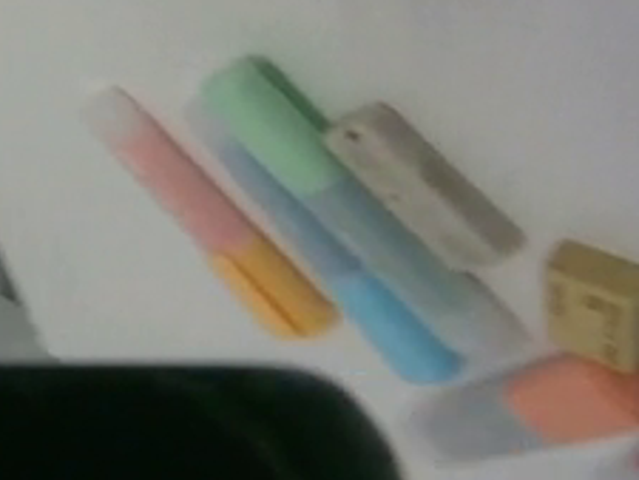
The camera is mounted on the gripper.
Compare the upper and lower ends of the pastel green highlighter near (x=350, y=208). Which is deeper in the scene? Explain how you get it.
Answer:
Ends: upper (x=217, y=73); lower (x=501, y=360)
Axis, lower to upper (right, down, forward): x=-0.62, y=-0.70, z=-0.35
Result: Lower
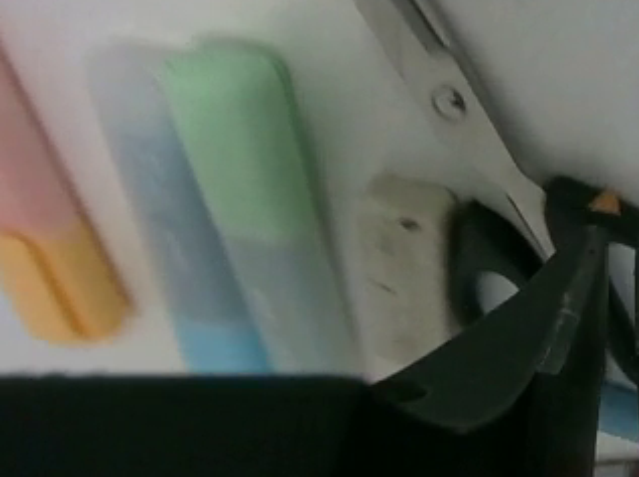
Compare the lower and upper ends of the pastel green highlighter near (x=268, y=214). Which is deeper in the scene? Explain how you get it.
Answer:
Ends: upper (x=218, y=39); lower (x=318, y=384)
Axis, lower to upper (right, down, forward): x=-0.18, y=-0.73, z=-0.66
Result: Lower
